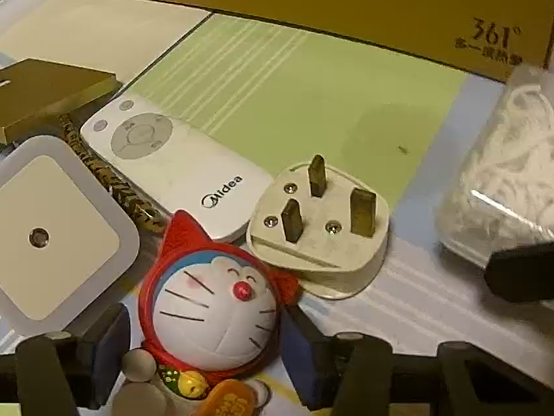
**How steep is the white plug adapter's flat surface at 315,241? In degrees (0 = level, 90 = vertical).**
1 degree.

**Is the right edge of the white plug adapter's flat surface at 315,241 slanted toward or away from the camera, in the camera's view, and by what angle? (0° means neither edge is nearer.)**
Toward the camera by 4 degrees.

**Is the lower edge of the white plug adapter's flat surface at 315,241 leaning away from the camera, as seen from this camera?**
No.

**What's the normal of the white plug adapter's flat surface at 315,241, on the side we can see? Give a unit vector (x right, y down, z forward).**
[-0.12, -0.58, -0.81]

